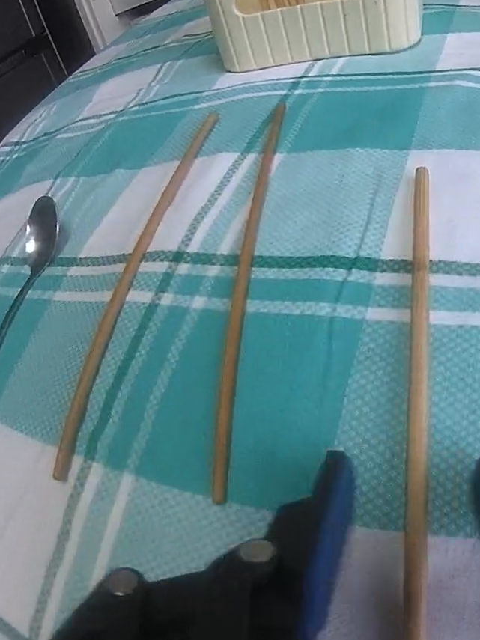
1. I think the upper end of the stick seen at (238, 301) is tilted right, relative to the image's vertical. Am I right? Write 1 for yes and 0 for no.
1
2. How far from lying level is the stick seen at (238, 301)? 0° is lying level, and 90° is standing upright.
0°
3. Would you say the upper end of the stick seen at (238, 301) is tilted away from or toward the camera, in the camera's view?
away
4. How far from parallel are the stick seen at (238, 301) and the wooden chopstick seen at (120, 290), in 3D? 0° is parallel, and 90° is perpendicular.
7°
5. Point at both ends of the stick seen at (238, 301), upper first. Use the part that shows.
(281, 102) and (219, 503)
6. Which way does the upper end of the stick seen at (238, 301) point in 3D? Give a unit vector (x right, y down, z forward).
[0.11, -0.81, 0.57]
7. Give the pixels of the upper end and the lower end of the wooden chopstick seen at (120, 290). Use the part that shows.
(216, 114) and (58, 480)
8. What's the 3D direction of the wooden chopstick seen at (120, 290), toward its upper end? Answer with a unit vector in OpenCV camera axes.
[0.22, -0.82, 0.52]
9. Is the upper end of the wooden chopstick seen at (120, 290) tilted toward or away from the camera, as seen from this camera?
away
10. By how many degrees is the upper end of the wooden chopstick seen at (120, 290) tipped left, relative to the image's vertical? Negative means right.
-23
